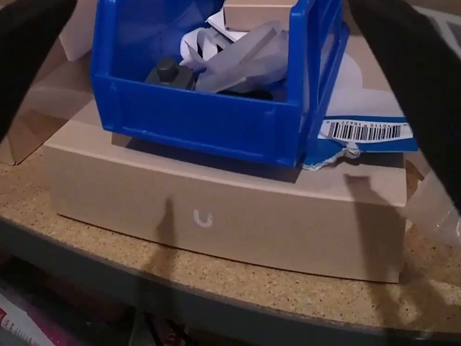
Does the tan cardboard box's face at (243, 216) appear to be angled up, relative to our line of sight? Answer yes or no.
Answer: No
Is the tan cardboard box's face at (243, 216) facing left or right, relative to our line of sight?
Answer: Left
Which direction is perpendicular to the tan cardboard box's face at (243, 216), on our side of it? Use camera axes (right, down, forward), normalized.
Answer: (-0.31, 0.55, -0.77)
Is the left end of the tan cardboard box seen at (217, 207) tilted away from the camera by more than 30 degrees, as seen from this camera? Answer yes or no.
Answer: No
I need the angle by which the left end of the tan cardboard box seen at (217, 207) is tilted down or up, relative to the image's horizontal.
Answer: Up by 11 degrees
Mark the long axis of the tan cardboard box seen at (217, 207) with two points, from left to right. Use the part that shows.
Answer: (39, 162) and (405, 234)
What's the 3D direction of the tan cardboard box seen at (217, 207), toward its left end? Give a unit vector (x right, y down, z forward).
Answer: (-0.95, -0.15, 0.28)
